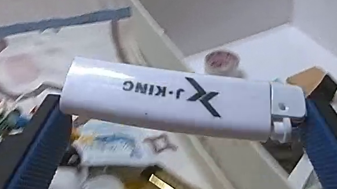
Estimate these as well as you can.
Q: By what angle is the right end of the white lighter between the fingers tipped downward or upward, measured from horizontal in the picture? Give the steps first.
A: Ends: right 305,118; left 63,81
Result: 9 deg down
